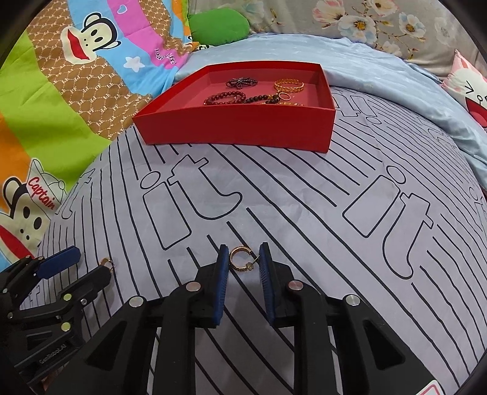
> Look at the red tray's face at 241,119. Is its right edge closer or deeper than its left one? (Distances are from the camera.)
Closer
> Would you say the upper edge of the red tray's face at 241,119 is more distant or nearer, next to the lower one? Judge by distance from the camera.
Nearer
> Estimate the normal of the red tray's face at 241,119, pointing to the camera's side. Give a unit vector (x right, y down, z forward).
[-0.26, 0.80, -0.54]
